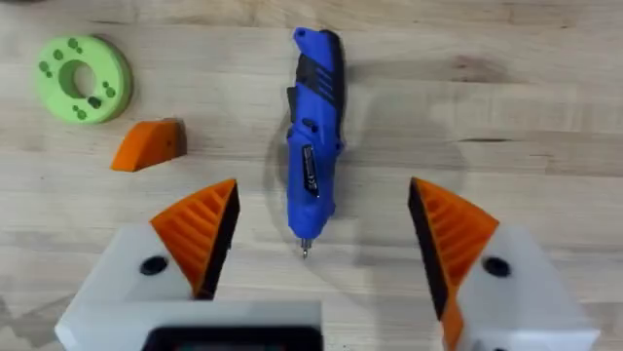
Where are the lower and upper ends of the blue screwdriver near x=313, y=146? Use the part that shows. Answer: x=304, y=257 and x=323, y=29
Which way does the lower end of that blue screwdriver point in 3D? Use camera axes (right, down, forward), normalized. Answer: [-0.08, 0.99, 0.12]
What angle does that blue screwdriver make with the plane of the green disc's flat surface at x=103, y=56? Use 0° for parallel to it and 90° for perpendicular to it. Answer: 4 deg.
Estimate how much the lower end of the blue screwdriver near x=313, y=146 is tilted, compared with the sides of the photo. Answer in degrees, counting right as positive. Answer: -5
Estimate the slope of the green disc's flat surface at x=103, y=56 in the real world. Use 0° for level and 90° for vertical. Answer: 0 deg.
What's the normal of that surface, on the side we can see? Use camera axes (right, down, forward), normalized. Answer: [-0.03, 0.18, -0.98]
